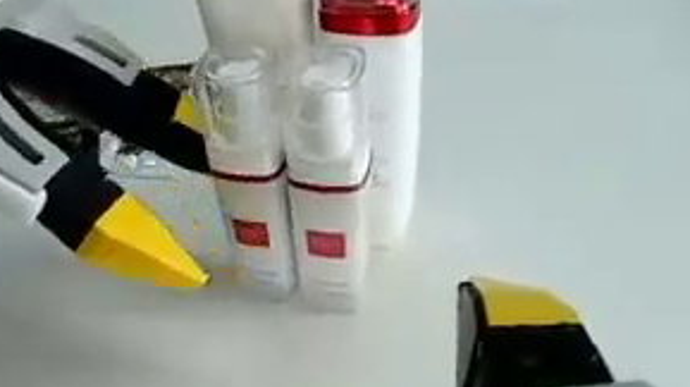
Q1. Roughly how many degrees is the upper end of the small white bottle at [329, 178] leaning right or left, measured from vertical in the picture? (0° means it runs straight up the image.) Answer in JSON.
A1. {"direction": "left", "degrees": 3}

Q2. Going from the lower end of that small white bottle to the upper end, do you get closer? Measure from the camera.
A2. yes

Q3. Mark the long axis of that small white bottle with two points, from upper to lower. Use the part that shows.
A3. [320, 46] and [332, 310]

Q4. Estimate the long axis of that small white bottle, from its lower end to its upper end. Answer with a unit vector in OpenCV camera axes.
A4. x=-0.03, y=-0.78, z=-0.62

